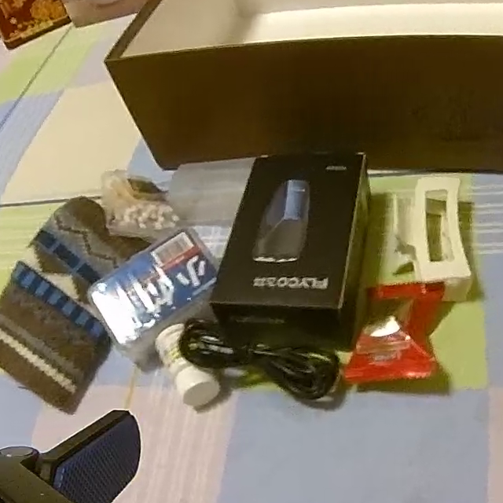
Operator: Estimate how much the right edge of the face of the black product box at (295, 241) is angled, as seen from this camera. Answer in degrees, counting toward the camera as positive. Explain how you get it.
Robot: Normal (right, down, forward): (-0.27, -0.61, -0.74)
Result: 16
